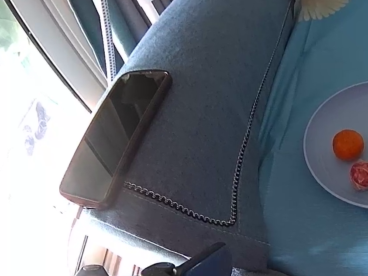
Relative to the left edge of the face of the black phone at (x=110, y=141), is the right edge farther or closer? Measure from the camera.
Closer.
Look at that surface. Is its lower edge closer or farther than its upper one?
Closer.
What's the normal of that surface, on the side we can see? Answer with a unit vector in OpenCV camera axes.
[-0.33, -0.60, -0.73]
